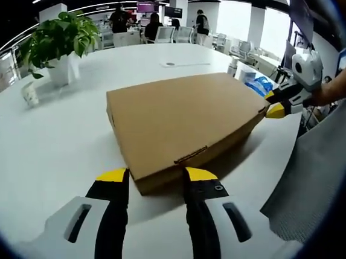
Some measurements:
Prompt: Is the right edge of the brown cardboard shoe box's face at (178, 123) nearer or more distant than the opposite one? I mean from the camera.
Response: more distant

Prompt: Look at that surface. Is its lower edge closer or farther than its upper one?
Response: closer

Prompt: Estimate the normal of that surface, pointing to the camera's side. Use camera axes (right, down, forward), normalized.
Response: [0.11, -0.66, -0.74]

